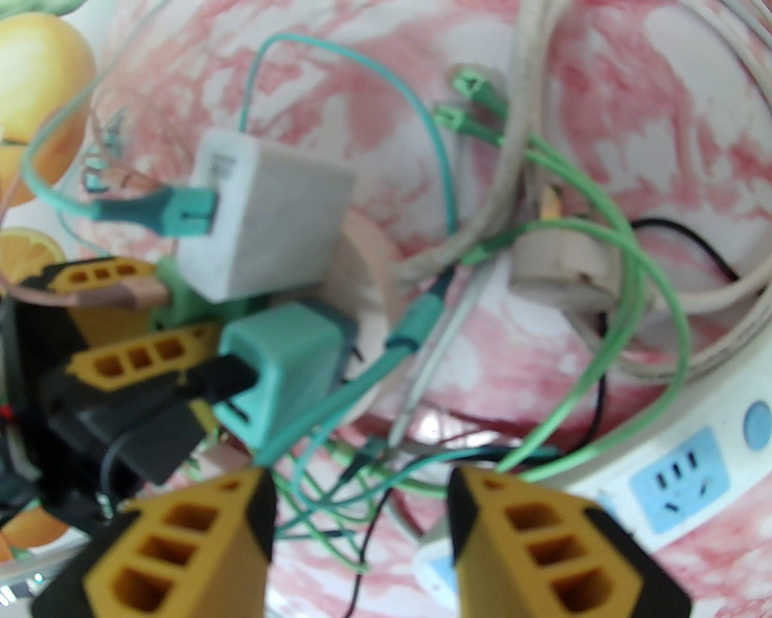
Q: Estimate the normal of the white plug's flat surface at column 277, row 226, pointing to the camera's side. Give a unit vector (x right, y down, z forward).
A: (0.80, 0.45, -0.40)
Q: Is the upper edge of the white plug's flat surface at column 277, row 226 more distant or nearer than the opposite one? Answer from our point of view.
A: nearer
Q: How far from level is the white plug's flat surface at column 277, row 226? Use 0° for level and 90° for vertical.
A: 89°
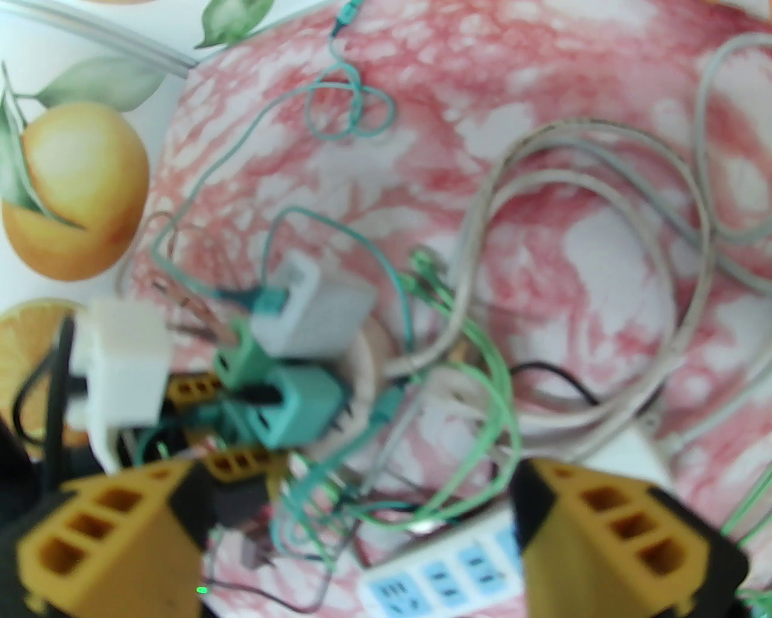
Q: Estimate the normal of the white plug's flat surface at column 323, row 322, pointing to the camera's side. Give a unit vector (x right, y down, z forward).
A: (0.59, 0.59, -0.55)
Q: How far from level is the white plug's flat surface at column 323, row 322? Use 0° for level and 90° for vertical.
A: 85°
